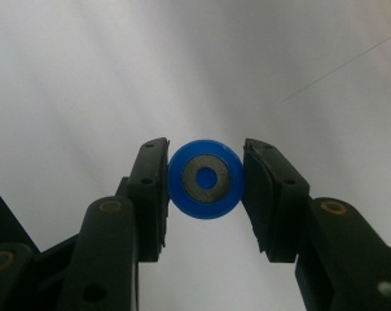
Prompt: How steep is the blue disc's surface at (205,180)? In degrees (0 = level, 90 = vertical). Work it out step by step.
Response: Normal (right, down, forward): (0.05, 0.00, -1.00)
Up: (0.06, 0.16, -0.99)
Result: 9°

